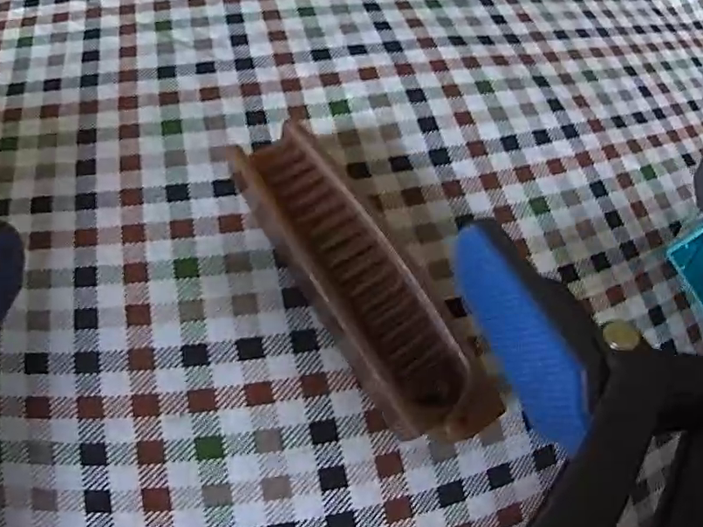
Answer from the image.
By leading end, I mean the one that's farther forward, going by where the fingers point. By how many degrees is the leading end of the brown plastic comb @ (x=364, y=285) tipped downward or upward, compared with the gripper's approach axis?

up by 31°

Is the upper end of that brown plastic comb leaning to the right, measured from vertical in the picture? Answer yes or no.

no

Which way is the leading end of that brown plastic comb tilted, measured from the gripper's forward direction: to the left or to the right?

left

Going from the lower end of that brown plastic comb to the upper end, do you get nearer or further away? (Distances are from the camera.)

further away

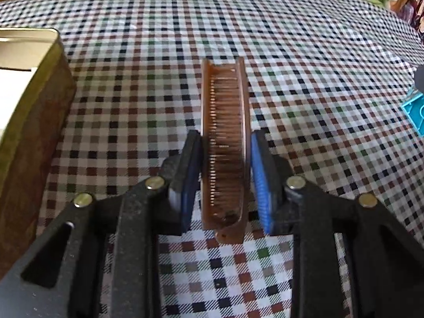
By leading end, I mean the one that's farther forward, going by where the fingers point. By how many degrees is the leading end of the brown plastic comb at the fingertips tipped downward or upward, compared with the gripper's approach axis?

up by 57°

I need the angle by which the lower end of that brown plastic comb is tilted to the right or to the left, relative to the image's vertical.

right by 1°

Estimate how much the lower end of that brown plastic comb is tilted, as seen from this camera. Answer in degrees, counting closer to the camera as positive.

0

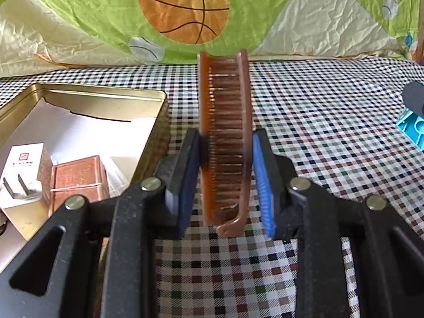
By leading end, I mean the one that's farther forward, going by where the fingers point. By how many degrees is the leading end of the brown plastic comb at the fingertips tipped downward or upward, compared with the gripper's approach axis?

up by 70°

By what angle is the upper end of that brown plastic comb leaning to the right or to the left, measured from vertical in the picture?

left by 1°

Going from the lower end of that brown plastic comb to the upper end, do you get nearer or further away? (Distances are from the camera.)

nearer

